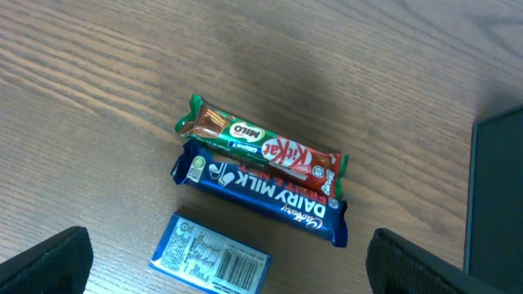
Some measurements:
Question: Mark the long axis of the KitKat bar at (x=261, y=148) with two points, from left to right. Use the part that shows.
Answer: (x=181, y=113) and (x=347, y=185)

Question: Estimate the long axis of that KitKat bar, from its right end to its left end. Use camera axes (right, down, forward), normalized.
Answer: [-0.91, -0.40, -0.10]

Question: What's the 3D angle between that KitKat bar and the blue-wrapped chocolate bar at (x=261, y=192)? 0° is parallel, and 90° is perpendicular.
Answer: 1°.

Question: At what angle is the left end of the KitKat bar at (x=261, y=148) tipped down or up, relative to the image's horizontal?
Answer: 24° up.

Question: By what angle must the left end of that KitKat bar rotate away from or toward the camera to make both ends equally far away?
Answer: Turn it 7° away from the camera.

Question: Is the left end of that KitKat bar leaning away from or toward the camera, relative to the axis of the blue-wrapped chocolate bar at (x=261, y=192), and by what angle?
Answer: 1° away.

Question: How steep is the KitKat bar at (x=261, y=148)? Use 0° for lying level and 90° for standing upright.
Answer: 1°.

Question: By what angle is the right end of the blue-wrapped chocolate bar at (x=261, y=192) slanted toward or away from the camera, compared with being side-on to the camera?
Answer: 11° away.

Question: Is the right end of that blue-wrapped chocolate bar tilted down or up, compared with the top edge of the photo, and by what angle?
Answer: 22° down.

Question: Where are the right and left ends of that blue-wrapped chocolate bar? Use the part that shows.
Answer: (x=352, y=229) and (x=178, y=158)

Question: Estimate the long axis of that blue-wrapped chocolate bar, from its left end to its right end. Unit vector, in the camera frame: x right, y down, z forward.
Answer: [0.92, 0.38, 0.12]

